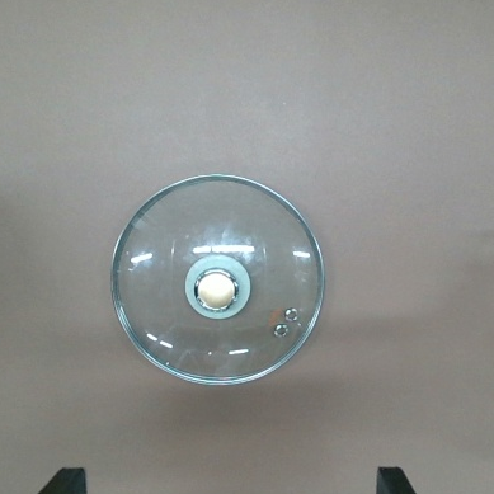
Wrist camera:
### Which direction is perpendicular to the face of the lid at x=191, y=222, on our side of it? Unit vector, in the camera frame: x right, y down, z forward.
x=-0.01, y=0.05, z=-1.00

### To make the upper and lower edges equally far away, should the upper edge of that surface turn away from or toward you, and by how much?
0 degrees

